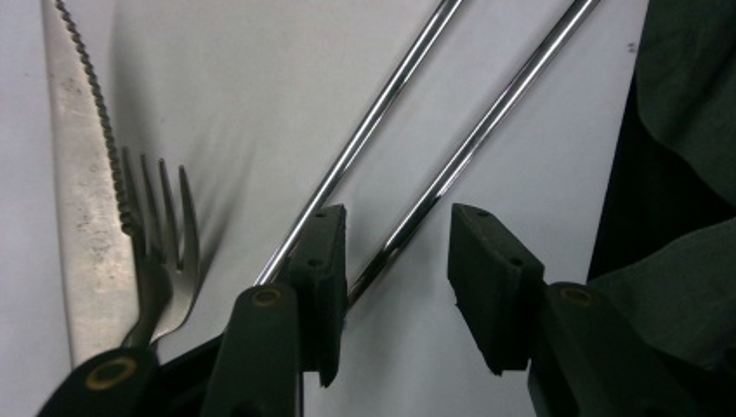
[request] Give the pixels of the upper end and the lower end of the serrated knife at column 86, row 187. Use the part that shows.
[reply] column 62, row 1 and column 107, row 356
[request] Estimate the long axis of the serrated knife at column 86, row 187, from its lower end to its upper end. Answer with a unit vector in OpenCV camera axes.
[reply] (-0.06, -0.99, -0.08)
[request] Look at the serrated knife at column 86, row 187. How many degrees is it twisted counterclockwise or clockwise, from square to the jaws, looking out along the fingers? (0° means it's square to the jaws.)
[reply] 4 deg CCW
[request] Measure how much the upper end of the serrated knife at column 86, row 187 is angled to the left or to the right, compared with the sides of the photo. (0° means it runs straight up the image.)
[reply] 7 deg left
